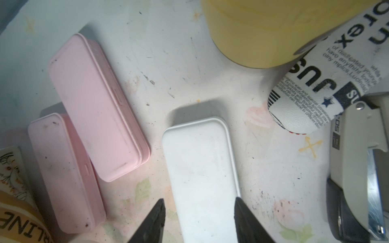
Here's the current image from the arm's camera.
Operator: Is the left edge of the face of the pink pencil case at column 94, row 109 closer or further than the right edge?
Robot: Further.
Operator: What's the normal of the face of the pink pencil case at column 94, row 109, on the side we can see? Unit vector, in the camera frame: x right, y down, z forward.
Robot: (-0.23, 0.10, -0.97)
